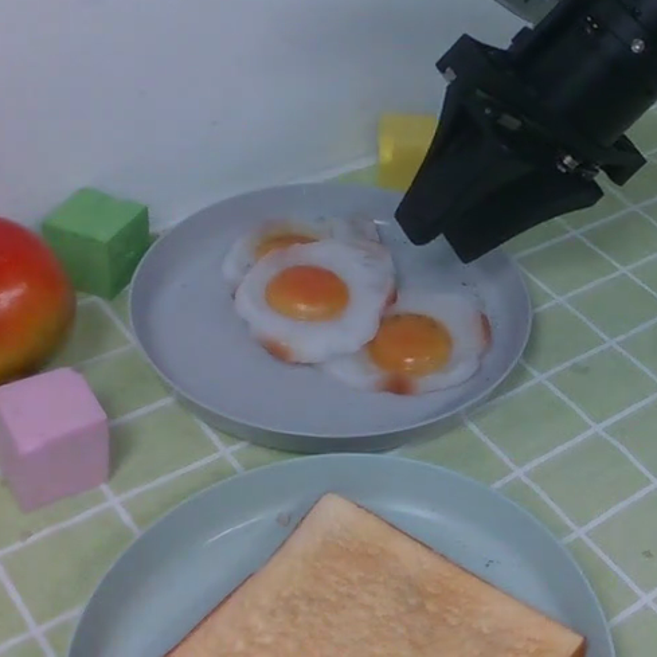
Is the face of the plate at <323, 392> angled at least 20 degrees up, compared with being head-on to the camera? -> yes
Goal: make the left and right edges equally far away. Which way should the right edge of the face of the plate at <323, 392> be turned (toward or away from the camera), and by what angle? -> turn it 1 degree away from the camera
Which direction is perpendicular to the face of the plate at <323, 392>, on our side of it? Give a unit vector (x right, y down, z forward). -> (-0.01, -0.72, -0.69)
